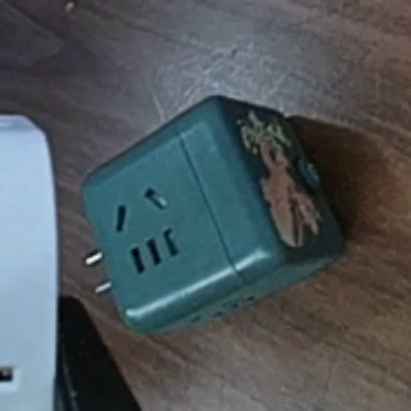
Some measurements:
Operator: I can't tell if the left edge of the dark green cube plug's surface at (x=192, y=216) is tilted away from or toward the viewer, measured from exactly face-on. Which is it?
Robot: Away
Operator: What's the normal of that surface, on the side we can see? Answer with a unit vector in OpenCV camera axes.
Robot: (-0.49, -0.02, -0.87)
